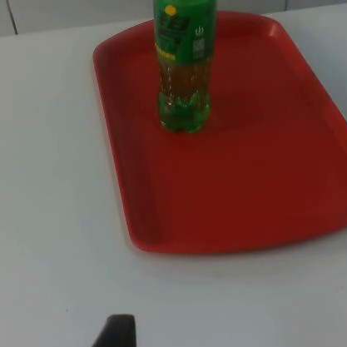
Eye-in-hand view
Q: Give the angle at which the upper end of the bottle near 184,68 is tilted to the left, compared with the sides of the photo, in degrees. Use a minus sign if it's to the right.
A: -1
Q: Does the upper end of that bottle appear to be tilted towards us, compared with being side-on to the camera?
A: yes
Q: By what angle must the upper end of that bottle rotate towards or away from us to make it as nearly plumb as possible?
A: turn it 6 degrees away from us
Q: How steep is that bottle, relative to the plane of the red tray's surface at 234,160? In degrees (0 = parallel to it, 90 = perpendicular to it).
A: 84 degrees
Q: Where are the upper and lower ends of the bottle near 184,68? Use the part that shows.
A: 186,0 and 183,131
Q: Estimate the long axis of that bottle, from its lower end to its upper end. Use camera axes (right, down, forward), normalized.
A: (0.00, -0.61, -0.79)
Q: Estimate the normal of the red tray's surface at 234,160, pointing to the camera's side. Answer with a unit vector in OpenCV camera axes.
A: (-0.01, -0.69, -0.72)
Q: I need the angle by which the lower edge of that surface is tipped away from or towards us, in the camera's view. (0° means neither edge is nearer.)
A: 45 degrees towards us
